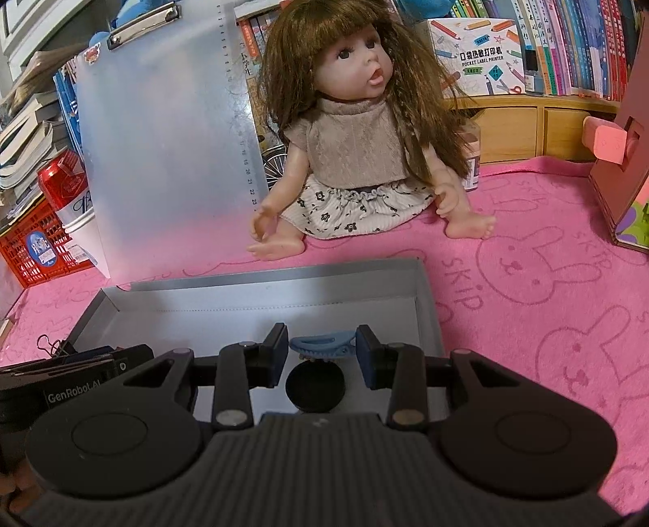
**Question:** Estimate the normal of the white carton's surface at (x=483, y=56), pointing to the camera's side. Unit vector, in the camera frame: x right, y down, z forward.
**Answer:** (-0.01, 0.58, -0.81)

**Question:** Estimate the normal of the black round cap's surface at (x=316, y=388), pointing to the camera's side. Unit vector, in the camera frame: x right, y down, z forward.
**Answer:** (-0.25, -0.71, -0.66)

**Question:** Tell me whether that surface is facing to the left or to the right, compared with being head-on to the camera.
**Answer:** to the left

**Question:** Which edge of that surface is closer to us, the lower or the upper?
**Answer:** the lower edge

